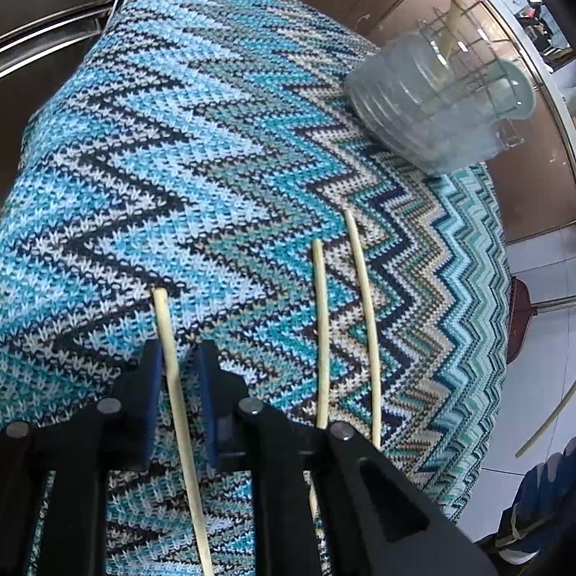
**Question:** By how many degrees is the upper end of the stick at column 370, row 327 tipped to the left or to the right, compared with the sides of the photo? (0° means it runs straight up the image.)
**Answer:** Left by 7 degrees.

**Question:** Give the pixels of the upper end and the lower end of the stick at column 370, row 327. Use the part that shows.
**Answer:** column 346, row 208 and column 375, row 448

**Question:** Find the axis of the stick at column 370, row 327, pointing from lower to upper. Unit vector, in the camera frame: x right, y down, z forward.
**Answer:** (-0.19, -0.98, 0.01)

